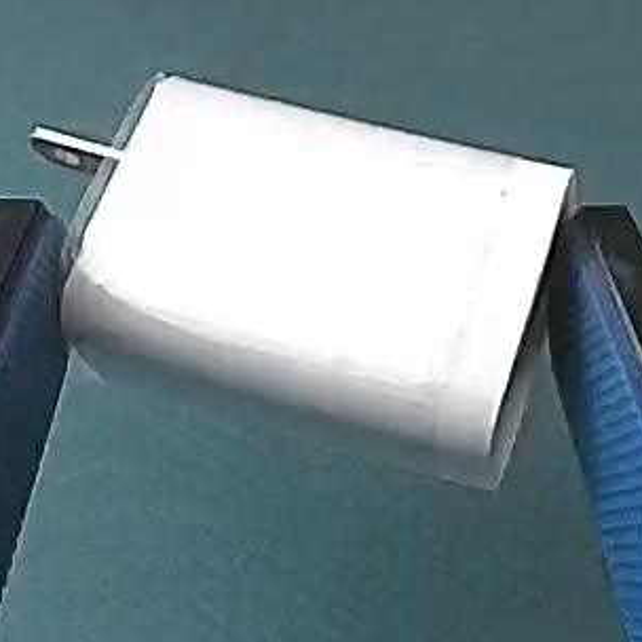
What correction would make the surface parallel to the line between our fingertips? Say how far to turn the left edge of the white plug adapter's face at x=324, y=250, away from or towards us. turn it towards us by 7 degrees
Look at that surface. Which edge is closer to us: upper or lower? lower
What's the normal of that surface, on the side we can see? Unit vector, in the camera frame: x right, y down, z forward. [-0.11, -0.34, -0.93]
